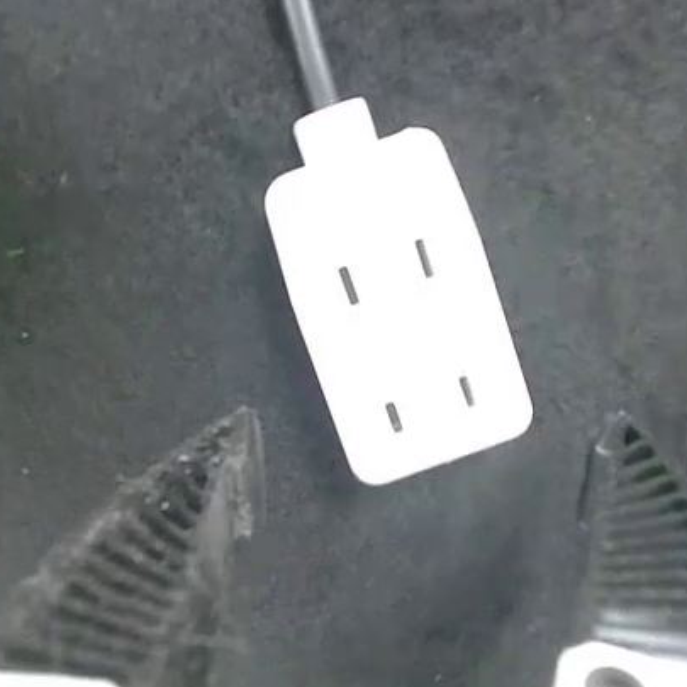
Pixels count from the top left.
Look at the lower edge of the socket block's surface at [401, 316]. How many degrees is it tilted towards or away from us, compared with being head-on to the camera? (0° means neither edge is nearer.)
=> 4 degrees away.
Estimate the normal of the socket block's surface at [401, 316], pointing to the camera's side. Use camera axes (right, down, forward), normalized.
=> [-0.01, 0.11, -0.99]
